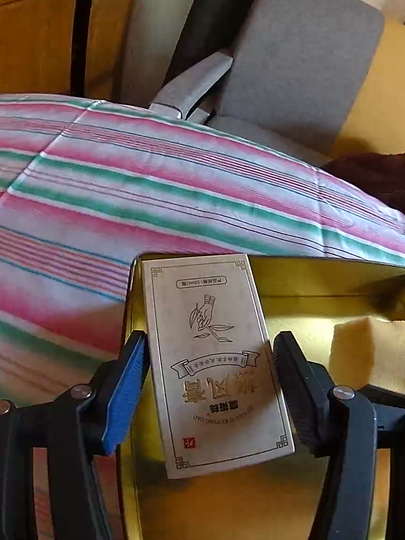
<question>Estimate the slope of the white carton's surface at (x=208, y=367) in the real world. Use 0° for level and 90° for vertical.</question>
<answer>10°</answer>
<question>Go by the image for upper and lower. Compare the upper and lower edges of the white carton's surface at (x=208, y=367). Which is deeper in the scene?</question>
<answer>the upper edge</answer>
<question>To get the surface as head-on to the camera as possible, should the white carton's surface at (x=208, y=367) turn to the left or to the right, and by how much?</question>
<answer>turn it to the left by 5°</answer>
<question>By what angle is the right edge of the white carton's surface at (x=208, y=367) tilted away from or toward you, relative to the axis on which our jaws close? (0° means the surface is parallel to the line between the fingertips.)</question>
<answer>away from me by 4°</answer>
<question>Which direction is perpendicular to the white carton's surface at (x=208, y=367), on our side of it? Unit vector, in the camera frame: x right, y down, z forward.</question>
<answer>[0.07, -0.49, -0.87]</answer>
